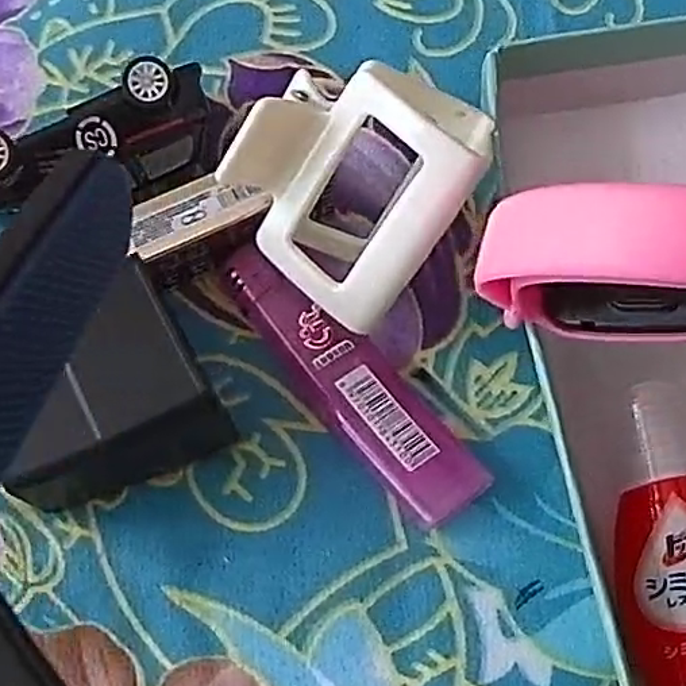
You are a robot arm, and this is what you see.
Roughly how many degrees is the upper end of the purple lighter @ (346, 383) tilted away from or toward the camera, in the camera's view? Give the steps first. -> Ends: upper (236, 253); lower (465, 506)
Axis, lower to upper (right, down, forward): x=-0.62, y=-0.73, z=0.29
Result: Away by 15°
